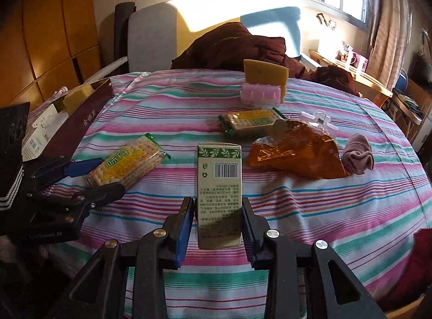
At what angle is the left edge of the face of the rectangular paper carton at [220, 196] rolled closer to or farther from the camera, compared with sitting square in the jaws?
Closer by 8 deg

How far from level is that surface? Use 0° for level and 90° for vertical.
33 deg

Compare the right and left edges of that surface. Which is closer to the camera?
Left

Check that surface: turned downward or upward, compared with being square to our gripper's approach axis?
Up

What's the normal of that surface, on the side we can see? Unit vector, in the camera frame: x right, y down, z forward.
x=0.14, y=-0.18, z=-0.97

